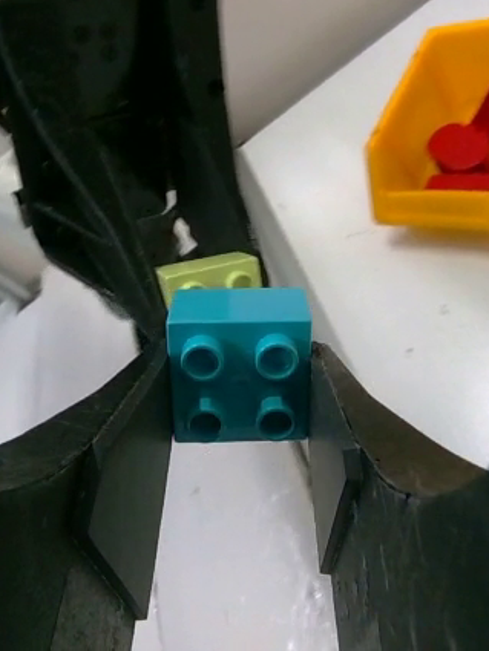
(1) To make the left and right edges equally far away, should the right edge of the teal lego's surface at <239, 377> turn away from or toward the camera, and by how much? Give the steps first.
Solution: Normal (right, down, forward): (-0.01, 0.39, -0.92)
Result: turn it 1° away from the camera
